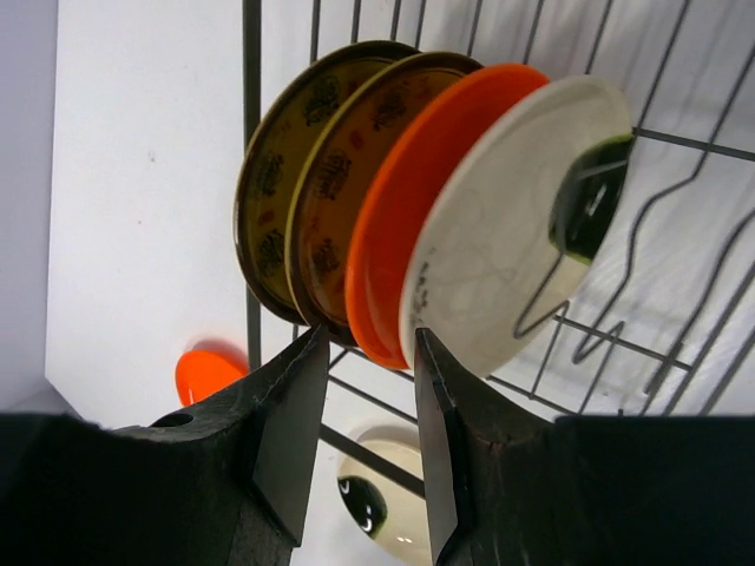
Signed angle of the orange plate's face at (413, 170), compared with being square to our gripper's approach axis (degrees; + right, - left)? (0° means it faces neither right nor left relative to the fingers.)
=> 40
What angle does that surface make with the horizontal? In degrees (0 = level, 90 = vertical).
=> 68°.
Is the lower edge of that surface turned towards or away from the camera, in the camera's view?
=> Away from the camera.
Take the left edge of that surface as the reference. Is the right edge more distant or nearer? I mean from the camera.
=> More distant.
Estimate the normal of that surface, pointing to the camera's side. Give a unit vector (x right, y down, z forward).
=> [0.60, 0.40, -0.70]
